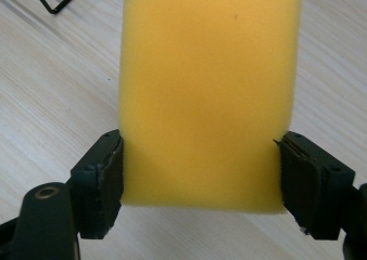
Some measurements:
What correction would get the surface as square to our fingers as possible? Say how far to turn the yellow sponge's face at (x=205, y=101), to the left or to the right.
turn it 2 deg to the right
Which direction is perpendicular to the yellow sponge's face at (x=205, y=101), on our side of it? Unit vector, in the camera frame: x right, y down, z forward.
x=-0.02, y=0.07, z=-1.00
